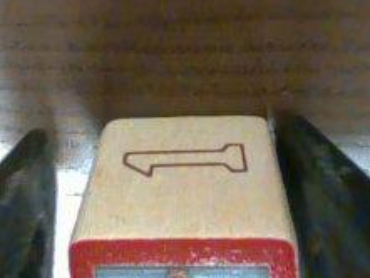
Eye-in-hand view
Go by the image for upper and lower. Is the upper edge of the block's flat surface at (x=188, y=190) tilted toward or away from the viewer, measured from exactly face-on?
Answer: away from the viewer
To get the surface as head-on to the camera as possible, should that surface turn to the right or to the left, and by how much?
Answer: turn it 4 degrees to the right
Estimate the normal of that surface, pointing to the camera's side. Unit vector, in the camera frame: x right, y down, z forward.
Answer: (-0.05, -0.79, -0.61)
